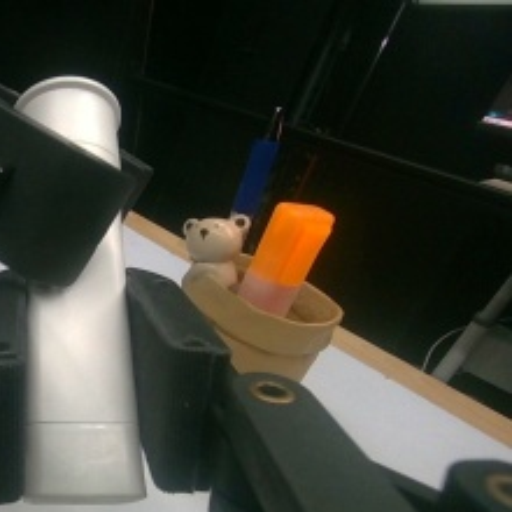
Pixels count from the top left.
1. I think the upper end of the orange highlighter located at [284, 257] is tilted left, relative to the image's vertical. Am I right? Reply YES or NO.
NO
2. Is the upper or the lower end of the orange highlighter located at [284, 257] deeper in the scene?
the lower end
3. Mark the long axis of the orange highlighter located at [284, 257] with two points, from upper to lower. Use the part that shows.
[309, 204] and [260, 308]
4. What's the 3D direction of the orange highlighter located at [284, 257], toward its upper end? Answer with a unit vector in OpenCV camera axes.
(0.35, -0.87, -0.34)
